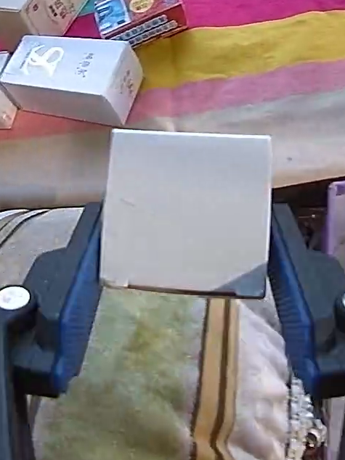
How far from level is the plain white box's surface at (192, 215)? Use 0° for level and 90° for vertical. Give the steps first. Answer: Normal (right, down, forward): [-0.11, -0.03, -0.99]
Up: [-0.22, -0.32, -0.92]
Result: 18 deg.
